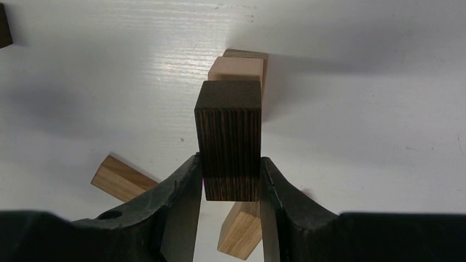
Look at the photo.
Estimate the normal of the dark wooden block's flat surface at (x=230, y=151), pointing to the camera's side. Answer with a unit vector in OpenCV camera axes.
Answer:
(-0.07, 0.54, -0.84)
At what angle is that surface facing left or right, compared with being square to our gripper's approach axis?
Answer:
2° left
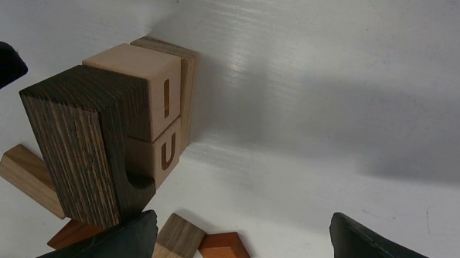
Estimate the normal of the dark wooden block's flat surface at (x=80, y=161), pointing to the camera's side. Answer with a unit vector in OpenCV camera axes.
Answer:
(-0.28, 0.44, -0.85)
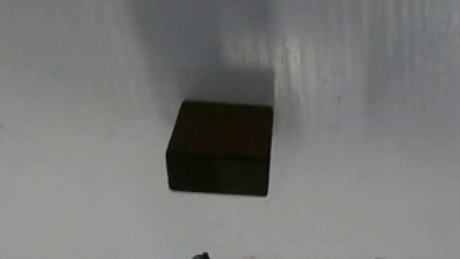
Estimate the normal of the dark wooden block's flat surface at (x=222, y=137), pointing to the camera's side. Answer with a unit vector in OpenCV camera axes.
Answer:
(-0.01, -0.80, -0.60)
